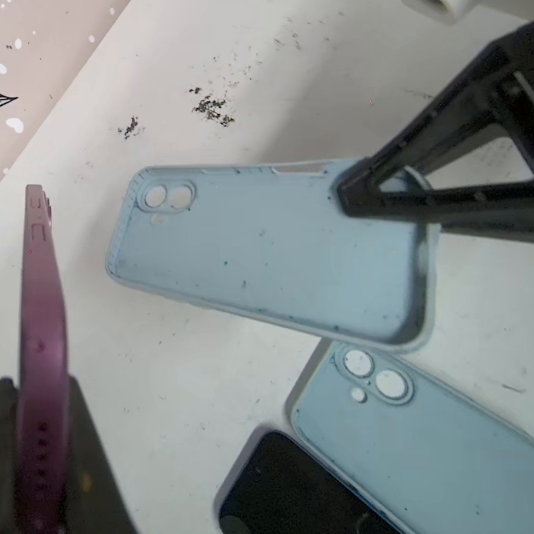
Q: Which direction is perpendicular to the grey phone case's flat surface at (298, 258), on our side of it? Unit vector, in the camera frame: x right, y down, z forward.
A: (-0.23, -0.29, -0.93)
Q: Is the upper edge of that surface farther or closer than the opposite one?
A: Farther.
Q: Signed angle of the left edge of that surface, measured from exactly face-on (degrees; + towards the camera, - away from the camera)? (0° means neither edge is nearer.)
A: -11
